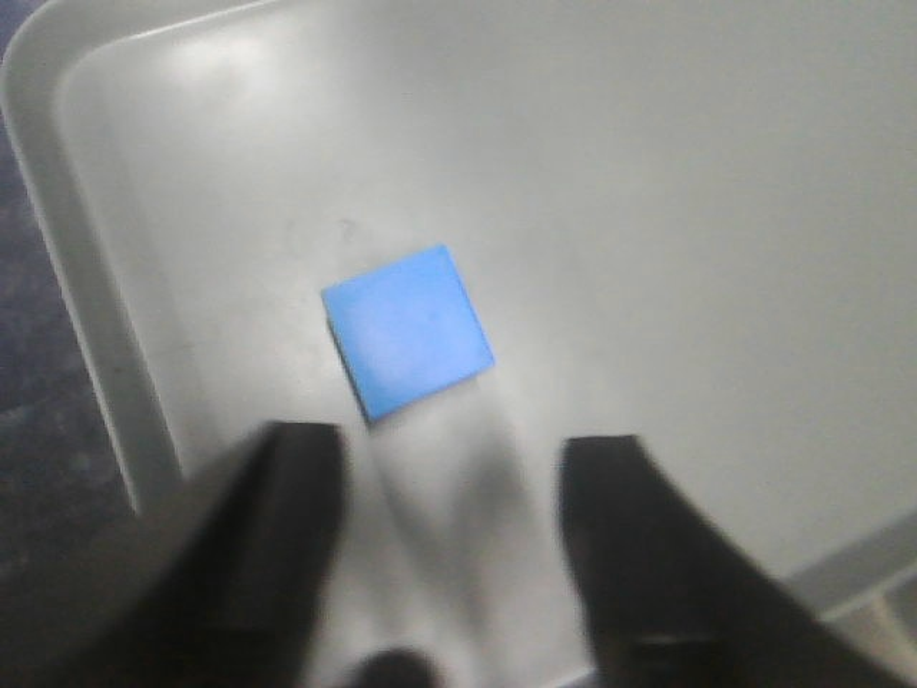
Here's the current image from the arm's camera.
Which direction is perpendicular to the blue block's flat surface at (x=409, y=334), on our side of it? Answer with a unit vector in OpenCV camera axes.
[0.11, -0.16, -0.98]
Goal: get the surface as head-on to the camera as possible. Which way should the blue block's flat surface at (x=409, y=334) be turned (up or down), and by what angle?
turn it 10° down
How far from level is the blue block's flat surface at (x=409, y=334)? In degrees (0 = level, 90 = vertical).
2°
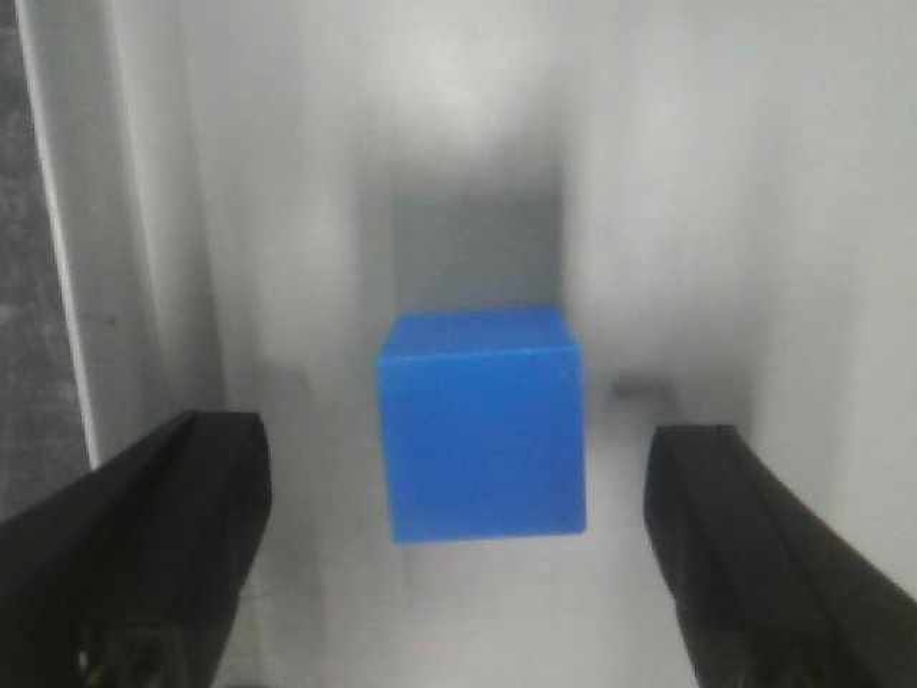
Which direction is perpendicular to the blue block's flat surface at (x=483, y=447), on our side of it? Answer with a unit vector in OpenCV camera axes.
[-0.01, 0.21, -0.98]
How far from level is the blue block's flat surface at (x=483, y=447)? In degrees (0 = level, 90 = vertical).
2°
